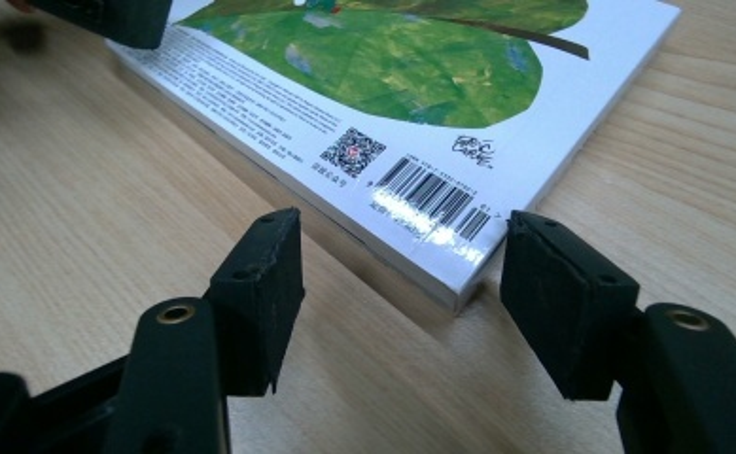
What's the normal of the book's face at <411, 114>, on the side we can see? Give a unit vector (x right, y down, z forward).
x=-0.11, y=-0.48, z=-0.87

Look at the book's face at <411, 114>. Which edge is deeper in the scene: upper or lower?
upper

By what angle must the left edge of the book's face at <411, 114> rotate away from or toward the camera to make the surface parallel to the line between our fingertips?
turn it toward the camera by 7°

